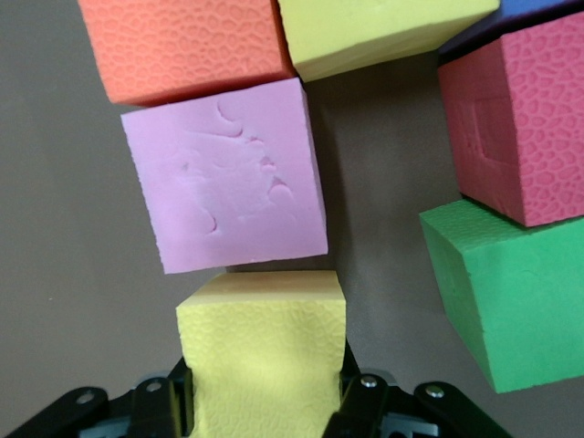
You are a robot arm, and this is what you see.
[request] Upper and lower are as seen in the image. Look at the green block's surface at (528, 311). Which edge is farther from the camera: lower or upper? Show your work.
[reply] Normal (right, down, forward): x=-0.11, y=0.26, z=-0.96
Result: The lower edge
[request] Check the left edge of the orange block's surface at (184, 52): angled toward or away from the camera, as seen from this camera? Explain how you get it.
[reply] Normal (right, down, forward): x=-0.09, y=0.26, z=-0.96
Result: Away from the camera
